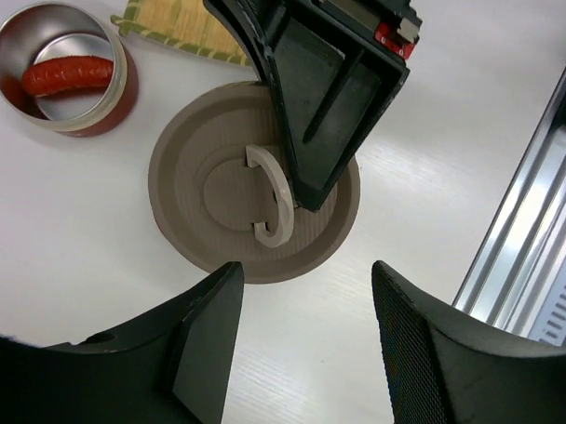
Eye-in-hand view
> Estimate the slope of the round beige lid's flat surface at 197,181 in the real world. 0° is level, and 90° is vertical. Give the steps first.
Normal (right, down, forward): x=0.06, y=0.31, z=-0.95
Up: x=0.00, y=-0.04, z=-1.00
Result: 21 degrees
